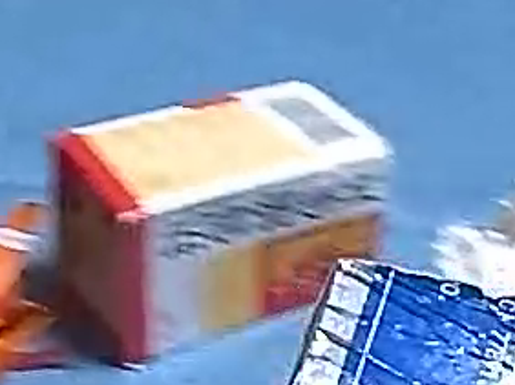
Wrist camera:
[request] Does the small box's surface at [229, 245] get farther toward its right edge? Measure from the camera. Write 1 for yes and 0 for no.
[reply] 1
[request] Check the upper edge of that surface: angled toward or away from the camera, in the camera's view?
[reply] toward
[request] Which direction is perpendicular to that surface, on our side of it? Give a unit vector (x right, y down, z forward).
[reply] (0.49, 0.45, -0.74)
